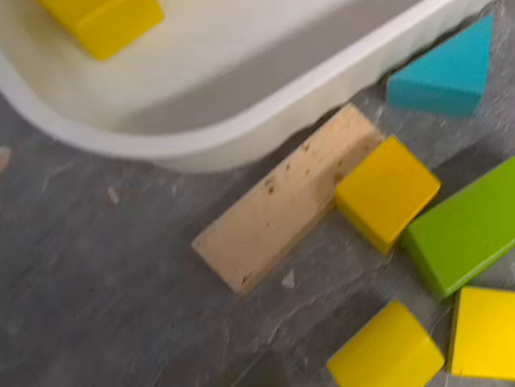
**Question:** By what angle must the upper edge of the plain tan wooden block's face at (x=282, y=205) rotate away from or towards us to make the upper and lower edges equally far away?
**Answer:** Turn it 14 degrees towards us.

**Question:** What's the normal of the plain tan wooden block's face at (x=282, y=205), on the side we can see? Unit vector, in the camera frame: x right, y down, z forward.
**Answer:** x=-0.16, y=-0.26, z=-0.95

